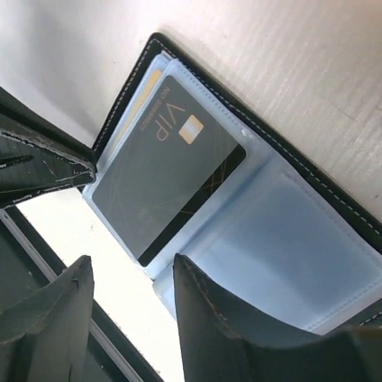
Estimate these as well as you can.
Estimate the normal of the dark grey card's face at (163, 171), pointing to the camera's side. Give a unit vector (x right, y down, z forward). [-0.54, 0.14, -0.83]
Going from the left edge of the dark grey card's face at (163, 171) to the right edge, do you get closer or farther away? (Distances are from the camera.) Closer.
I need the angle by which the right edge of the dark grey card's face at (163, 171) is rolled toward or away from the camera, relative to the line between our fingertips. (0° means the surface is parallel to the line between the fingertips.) 41° toward.
